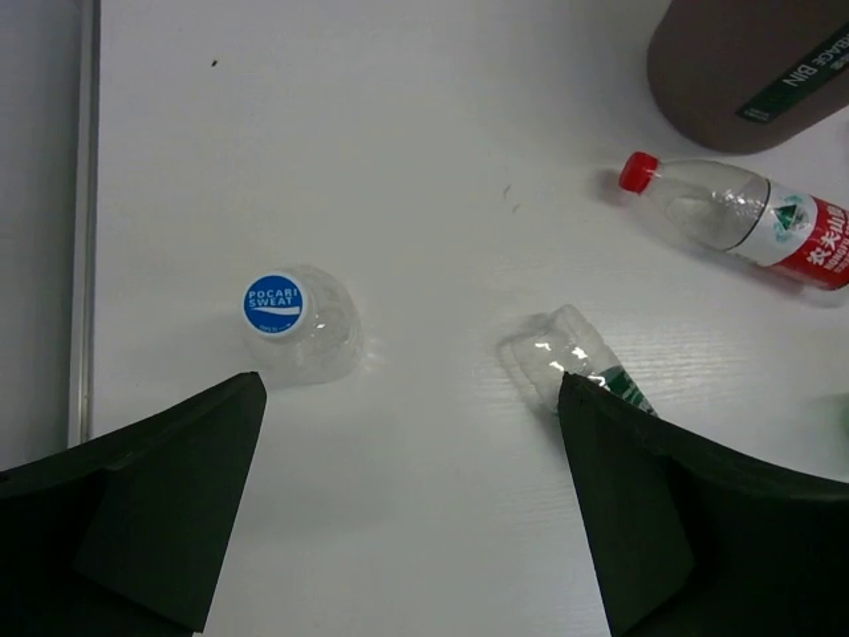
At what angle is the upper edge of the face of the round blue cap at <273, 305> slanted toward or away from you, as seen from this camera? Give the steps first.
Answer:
Normal (right, down, forward): [0.04, -0.06, -1.00]
Result: Away from me by 5 degrees
